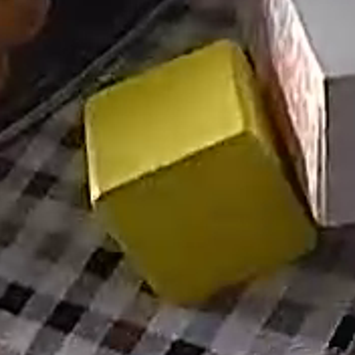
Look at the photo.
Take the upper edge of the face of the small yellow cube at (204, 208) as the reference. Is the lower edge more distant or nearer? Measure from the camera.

more distant

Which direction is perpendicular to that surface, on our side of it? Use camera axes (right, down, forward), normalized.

x=0.09, y=0.64, z=-0.77

